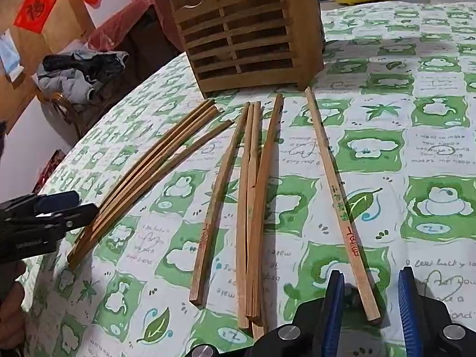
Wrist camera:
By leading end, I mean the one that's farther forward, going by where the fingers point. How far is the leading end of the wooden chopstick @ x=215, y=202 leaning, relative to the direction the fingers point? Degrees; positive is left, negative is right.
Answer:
10
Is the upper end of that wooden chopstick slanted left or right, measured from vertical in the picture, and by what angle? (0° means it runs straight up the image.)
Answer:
15 deg right
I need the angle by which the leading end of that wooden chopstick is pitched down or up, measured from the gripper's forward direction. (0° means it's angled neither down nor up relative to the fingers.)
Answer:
35 deg up
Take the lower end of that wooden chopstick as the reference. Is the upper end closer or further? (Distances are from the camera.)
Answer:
further
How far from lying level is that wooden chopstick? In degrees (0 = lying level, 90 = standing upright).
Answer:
1 deg
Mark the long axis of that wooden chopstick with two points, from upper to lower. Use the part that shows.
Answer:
x=249, y=103 and x=195, y=305
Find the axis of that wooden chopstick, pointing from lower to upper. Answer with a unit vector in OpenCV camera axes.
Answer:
[0.18, -0.69, 0.70]
